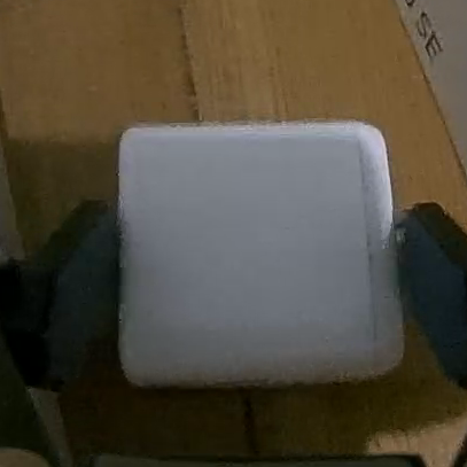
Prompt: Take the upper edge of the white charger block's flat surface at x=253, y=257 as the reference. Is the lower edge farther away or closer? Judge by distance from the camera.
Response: Closer.

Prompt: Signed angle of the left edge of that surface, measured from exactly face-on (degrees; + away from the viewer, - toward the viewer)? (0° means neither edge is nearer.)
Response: -2

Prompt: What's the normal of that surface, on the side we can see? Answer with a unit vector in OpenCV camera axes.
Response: (0.01, -0.22, -0.98)

